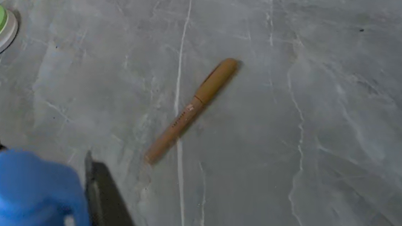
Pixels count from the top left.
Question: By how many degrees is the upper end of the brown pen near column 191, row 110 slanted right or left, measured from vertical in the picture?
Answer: right by 40°

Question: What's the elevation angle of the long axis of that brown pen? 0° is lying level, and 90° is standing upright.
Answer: 2°

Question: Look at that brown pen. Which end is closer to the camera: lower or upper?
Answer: lower

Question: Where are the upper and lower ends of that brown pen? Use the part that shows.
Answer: column 234, row 58 and column 147, row 163

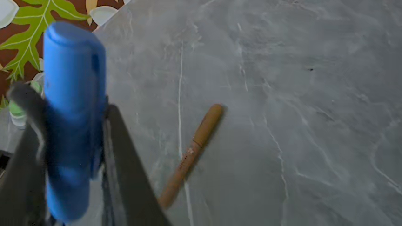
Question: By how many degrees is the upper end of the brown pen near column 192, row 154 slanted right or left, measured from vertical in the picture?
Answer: right by 29°

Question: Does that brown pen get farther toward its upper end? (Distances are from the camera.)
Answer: yep

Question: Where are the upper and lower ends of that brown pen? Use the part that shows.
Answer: column 220, row 104 and column 162, row 208

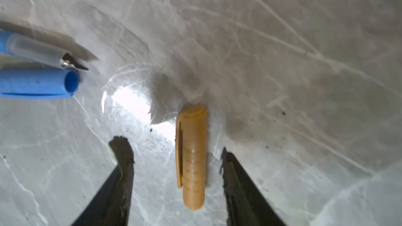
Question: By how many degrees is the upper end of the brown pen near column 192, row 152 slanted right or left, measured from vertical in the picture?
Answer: left by 1°

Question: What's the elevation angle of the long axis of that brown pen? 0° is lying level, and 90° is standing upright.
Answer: 3°

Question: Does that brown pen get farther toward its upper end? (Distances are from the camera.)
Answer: nope

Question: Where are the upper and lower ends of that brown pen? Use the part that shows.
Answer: column 191, row 104 and column 193, row 210

